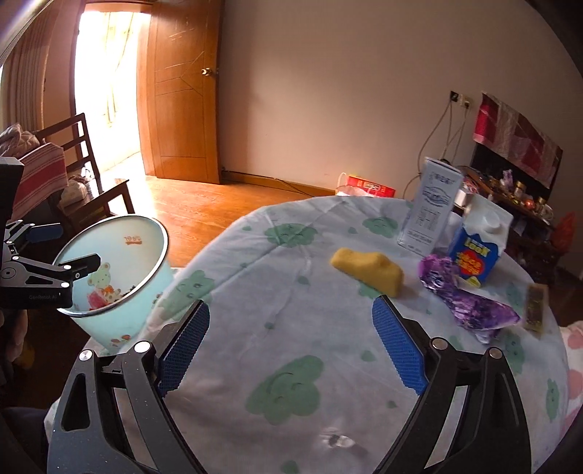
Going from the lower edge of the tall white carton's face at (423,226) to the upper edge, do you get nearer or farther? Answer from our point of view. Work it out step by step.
Normal (right, down, forward): x=-0.54, y=0.45, z=-0.71
Result: Nearer.
